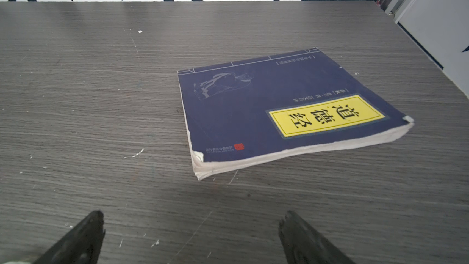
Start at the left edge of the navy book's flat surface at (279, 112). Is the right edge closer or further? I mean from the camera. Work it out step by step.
Normal (right, down, forward): x=0.08, y=-0.64, z=-0.76
Result: Further
